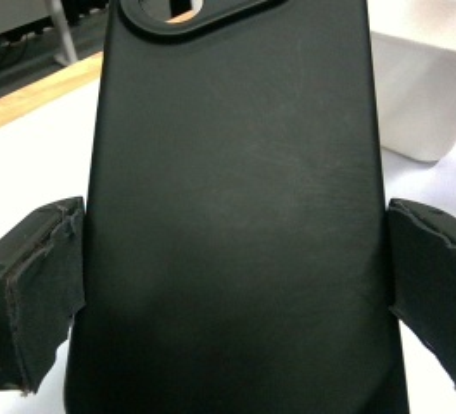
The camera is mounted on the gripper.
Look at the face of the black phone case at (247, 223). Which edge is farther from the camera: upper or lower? upper
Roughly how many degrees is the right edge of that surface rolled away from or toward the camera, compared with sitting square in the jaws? 2° away
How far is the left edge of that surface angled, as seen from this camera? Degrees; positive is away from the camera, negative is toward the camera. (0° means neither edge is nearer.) -9
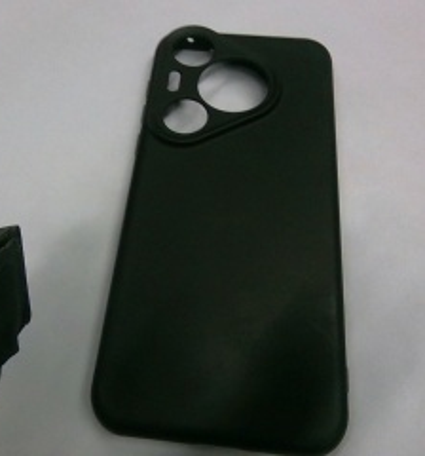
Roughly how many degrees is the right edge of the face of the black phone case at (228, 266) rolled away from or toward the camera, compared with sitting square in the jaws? 2° toward
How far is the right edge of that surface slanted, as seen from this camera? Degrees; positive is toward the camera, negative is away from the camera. -3
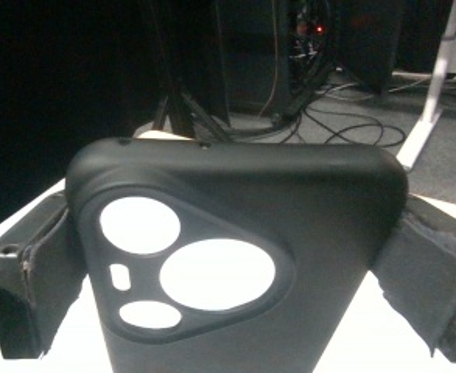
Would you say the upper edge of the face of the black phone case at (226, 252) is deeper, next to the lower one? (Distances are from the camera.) nope
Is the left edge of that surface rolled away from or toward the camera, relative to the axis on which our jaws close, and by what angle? 1° toward
